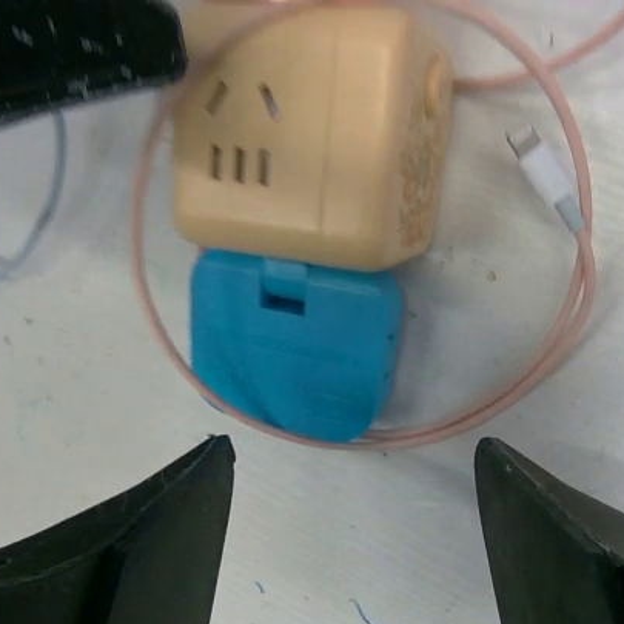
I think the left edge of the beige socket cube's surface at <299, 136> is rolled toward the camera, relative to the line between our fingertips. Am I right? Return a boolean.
False
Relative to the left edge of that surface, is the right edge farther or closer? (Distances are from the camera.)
Closer.
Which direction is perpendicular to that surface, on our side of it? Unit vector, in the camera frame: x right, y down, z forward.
x=-0.37, y=0.19, z=-0.91
